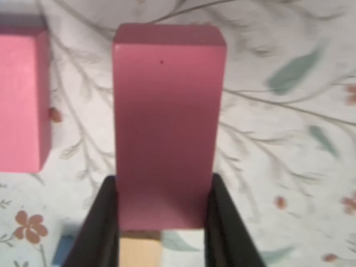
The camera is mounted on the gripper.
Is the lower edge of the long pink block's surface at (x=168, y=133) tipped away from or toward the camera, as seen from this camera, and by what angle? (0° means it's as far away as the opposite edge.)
34 degrees away from the camera

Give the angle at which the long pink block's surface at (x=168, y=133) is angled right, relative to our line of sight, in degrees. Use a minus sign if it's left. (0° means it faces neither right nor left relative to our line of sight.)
2

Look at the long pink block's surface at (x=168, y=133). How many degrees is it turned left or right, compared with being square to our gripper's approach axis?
0 degrees

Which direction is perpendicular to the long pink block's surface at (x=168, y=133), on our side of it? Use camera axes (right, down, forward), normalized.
[0.05, 0.56, -0.83]

